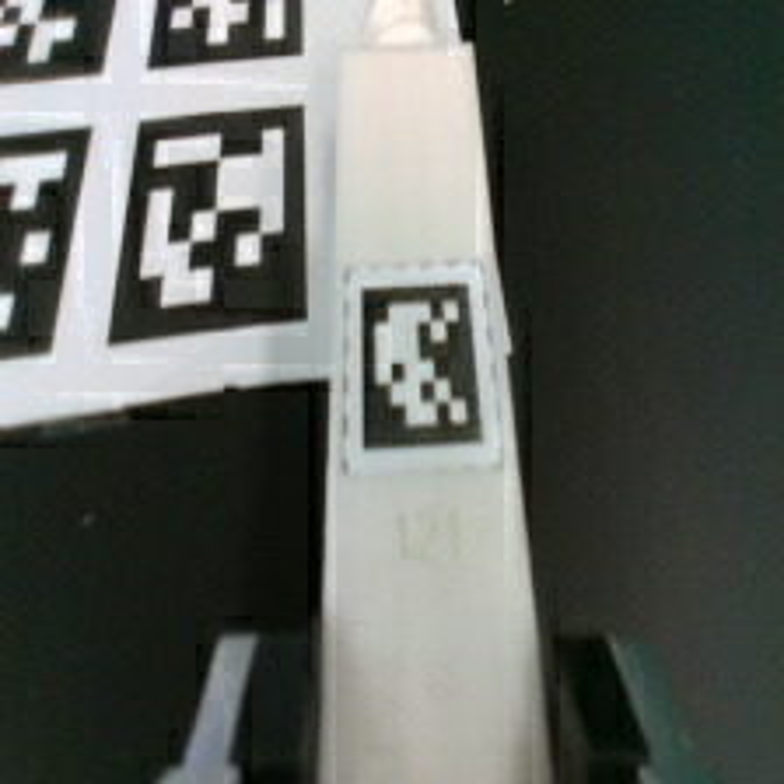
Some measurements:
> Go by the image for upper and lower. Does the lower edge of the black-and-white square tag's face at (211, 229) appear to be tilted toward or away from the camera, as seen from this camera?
toward
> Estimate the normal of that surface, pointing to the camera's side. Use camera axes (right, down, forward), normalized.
[0.00, -0.58, -0.82]
